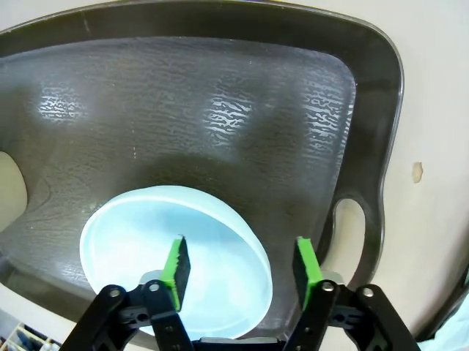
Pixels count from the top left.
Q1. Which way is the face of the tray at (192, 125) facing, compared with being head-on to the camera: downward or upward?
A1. down

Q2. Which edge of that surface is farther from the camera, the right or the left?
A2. left

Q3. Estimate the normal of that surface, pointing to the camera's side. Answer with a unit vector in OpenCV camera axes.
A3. [-0.10, 0.36, -0.93]

